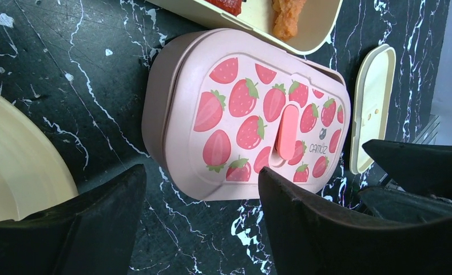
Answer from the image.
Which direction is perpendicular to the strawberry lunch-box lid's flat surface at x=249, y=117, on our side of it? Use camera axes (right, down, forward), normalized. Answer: (0.63, 0.22, -0.75)
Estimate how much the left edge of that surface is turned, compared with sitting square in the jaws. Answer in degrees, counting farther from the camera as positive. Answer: -34
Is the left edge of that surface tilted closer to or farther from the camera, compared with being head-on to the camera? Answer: closer to the camera
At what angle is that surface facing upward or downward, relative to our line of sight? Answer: 13 degrees downward
